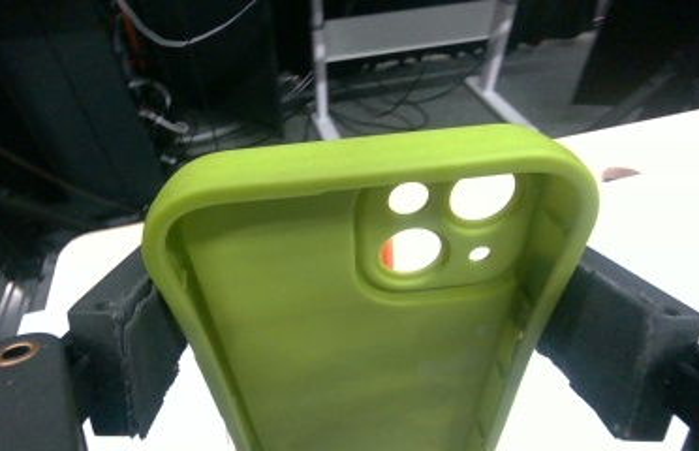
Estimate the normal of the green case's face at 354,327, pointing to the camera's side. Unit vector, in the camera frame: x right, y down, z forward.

(0.15, 0.52, -0.84)

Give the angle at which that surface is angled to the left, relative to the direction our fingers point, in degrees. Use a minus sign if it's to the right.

-6

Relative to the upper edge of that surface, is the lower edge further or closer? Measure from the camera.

Further.

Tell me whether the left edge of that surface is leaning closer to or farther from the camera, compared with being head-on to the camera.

Closer to the camera.

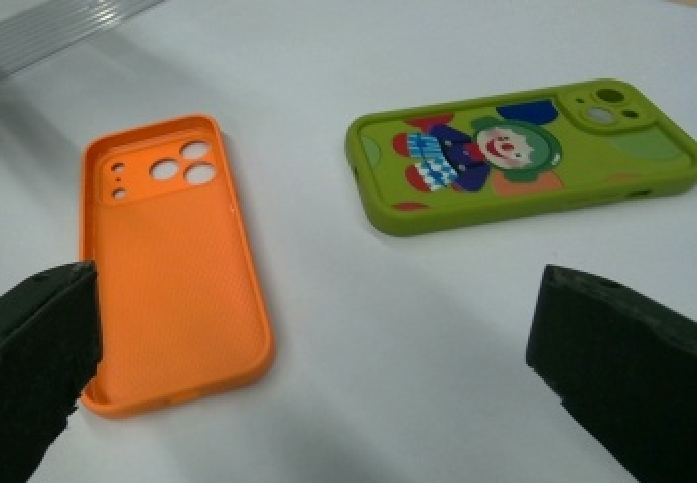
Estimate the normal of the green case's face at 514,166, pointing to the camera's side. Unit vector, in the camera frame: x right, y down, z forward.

(0.03, -0.60, -0.80)

